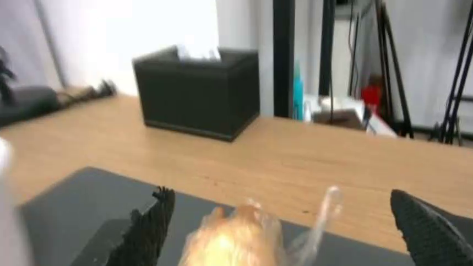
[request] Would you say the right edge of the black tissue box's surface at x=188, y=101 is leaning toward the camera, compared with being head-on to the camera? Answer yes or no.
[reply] yes
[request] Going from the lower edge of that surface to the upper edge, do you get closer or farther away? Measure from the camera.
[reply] closer
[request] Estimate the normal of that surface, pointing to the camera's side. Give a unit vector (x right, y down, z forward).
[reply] (-0.43, 0.37, -0.83)
